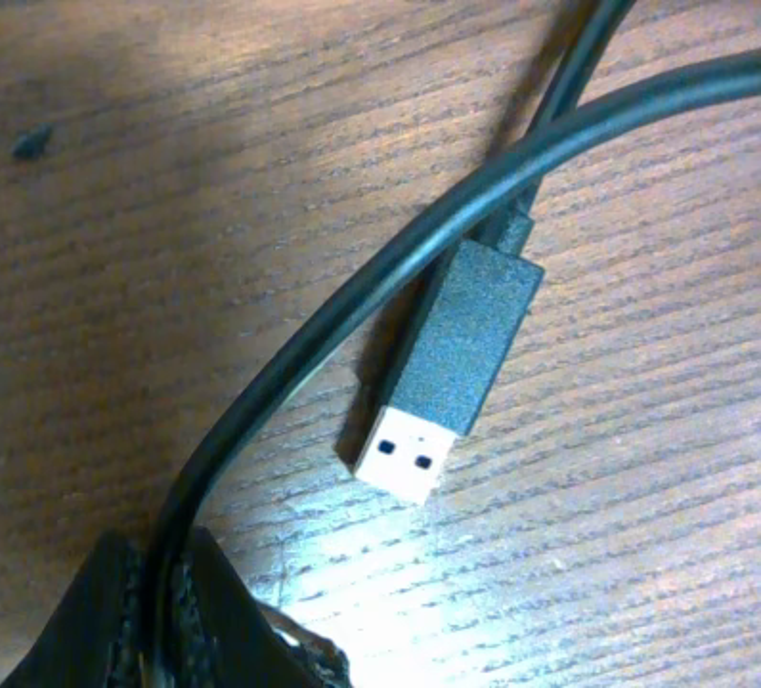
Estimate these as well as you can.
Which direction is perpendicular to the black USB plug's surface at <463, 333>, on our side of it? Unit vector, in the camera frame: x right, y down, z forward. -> [0.28, 0.12, -0.95]
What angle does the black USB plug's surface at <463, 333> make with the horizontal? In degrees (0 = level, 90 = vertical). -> 7 deg.
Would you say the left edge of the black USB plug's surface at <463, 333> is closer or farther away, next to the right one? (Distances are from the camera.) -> Closer.
